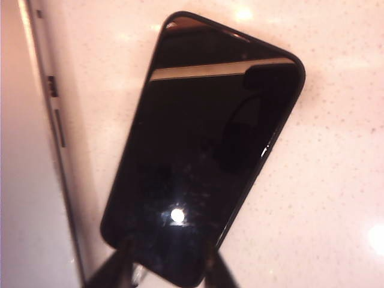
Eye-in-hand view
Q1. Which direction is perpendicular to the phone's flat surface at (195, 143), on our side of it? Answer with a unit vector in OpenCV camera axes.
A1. [-0.32, 0.23, -0.92]

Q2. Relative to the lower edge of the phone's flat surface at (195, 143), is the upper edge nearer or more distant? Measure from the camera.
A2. nearer

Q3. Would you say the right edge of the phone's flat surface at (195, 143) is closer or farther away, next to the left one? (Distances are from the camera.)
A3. closer

